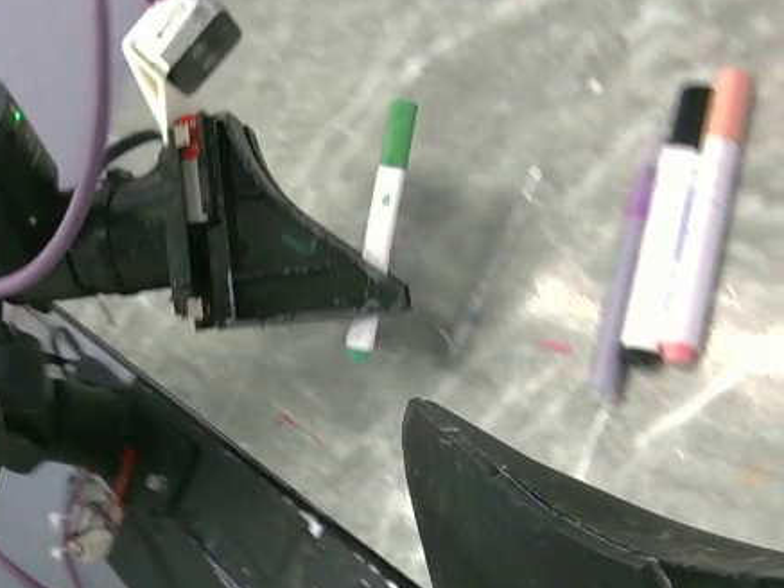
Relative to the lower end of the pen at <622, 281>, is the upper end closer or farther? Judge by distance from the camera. farther
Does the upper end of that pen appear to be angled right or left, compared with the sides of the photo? right
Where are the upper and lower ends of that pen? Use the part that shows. <646, 158> and <598, 399>
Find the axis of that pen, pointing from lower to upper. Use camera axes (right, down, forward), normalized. x=0.21, y=-0.96, z=0.20
